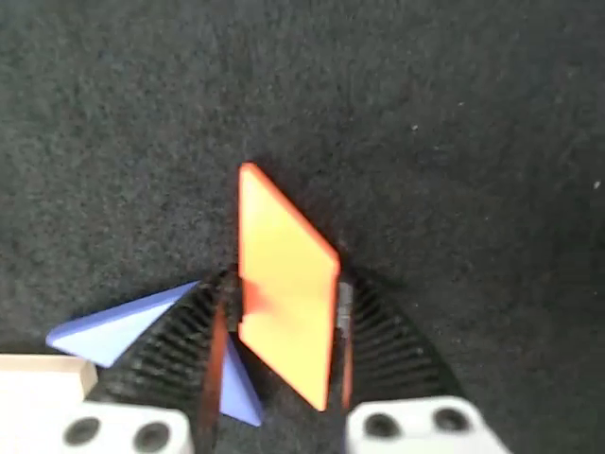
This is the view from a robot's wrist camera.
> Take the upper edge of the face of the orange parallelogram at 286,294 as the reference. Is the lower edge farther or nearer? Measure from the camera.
farther
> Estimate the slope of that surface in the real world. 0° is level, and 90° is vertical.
3 degrees
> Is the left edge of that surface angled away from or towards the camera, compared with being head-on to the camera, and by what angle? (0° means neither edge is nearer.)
7 degrees away from the camera
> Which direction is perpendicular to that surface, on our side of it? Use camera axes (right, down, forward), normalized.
[-0.07, 0.36, -0.93]
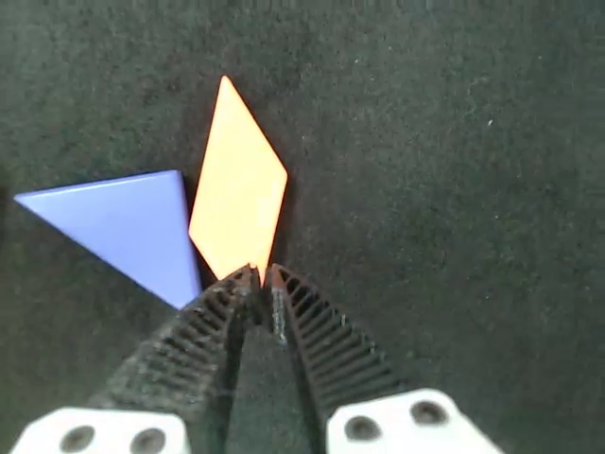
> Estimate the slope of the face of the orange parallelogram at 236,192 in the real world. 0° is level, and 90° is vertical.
8 degrees
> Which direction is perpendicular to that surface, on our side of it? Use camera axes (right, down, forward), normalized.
[-0.05, 0.06, -1.00]
